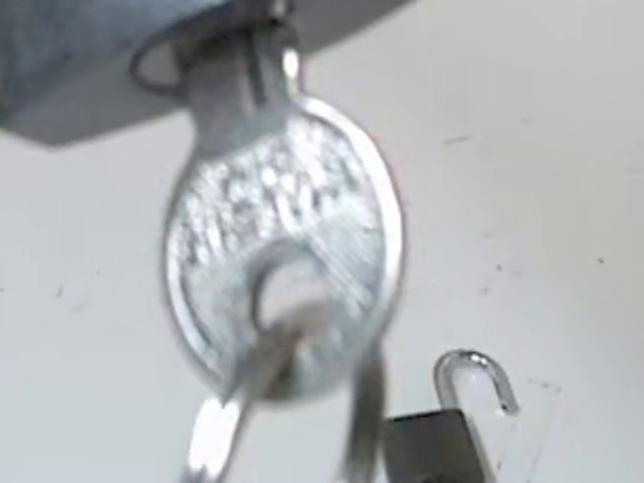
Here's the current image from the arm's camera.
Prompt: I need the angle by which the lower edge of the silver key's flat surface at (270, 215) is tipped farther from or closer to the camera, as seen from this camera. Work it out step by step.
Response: Normal (right, down, forward): x=-0.46, y=0.03, z=-0.89
Result: 1° farther

